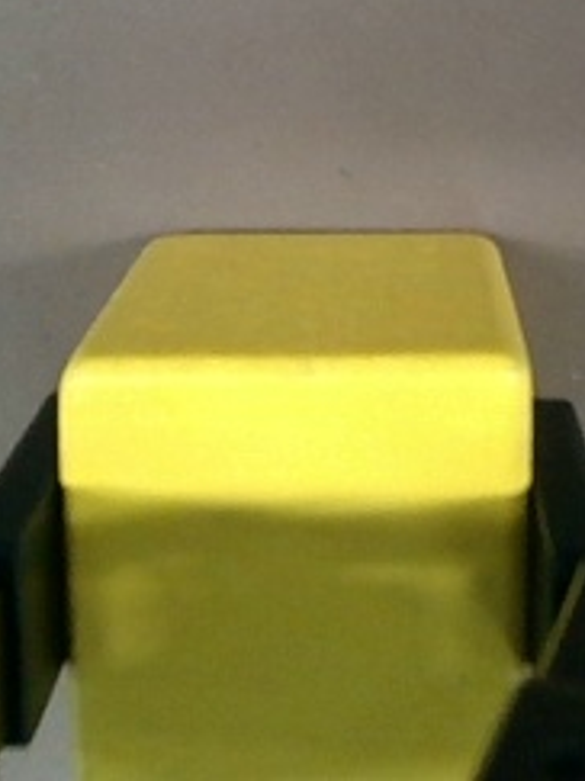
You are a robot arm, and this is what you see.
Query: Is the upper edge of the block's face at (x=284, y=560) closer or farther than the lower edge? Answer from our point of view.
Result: Closer.
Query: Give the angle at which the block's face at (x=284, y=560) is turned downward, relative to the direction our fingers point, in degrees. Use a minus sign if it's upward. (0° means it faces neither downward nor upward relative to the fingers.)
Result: -4
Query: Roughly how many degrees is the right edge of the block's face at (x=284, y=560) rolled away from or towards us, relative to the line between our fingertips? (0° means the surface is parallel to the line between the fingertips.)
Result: Away by 1 degree.
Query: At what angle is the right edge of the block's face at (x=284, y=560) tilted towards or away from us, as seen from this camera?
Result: Towards by 4 degrees.
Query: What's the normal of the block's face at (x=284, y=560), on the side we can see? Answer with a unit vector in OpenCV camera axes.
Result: [-0.06, 0.34, -0.94]
